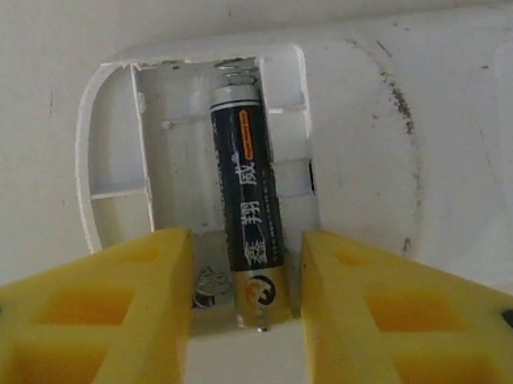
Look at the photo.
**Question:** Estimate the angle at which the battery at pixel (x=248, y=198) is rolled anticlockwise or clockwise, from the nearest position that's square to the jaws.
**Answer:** Anticlockwise by 9°

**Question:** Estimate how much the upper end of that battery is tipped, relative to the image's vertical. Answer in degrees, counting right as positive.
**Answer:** -7

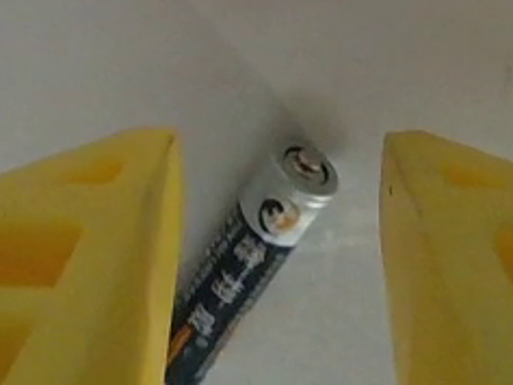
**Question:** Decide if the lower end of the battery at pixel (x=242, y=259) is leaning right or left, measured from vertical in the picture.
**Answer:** Left

